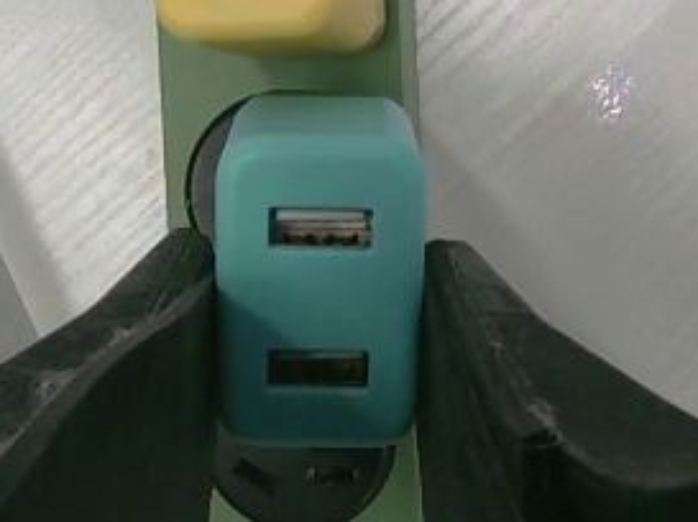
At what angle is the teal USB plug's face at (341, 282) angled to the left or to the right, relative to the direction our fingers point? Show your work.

Normal (right, down, forward): x=0.01, y=0.22, z=-0.97
Fingers: x=0.00, y=-0.84, z=0.54
Result: 0°.

